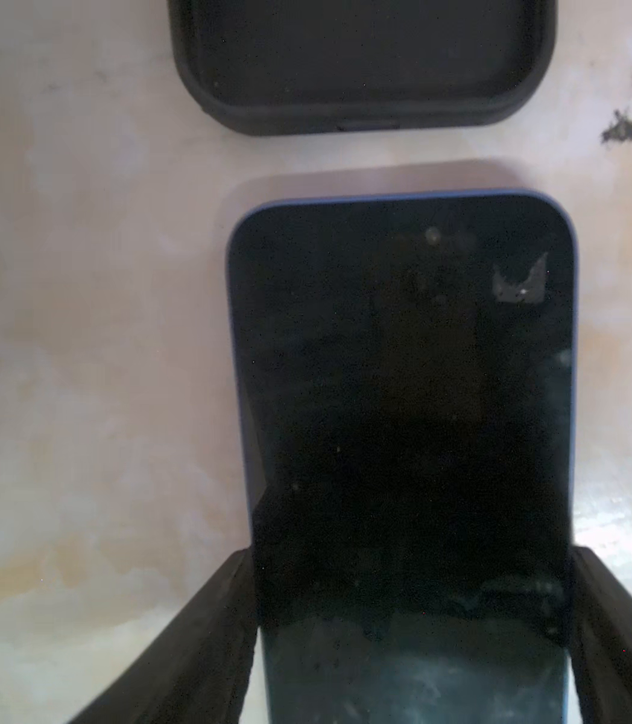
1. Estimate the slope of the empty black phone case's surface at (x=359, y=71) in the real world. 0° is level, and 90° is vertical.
0 degrees
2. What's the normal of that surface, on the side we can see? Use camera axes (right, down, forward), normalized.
(-0.23, 0.18, -0.96)
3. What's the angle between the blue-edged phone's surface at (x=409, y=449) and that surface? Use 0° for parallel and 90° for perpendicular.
1 degree
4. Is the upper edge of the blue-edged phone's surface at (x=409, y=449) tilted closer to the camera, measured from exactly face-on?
Yes
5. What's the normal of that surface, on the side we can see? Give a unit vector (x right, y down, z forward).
(-0.24, 0.18, -0.95)
